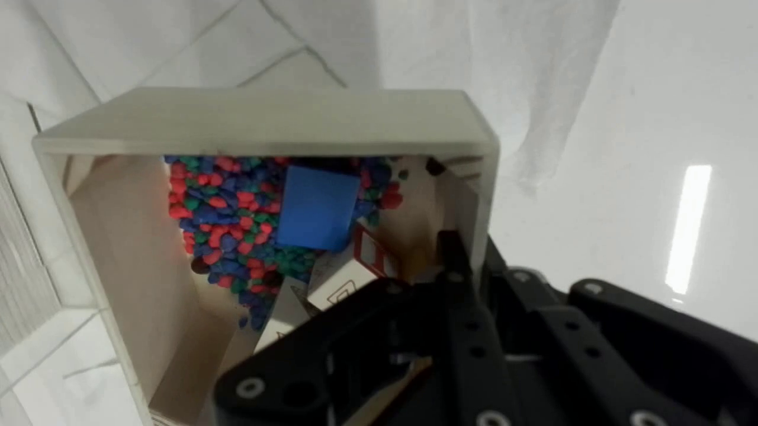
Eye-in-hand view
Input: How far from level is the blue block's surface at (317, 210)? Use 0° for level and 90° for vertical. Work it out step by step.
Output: Normal (right, down, forward): x=-0.01, y=0.37, z=-0.93
Up: x=-0.11, y=0.38, z=-0.92
Result: 6 degrees.
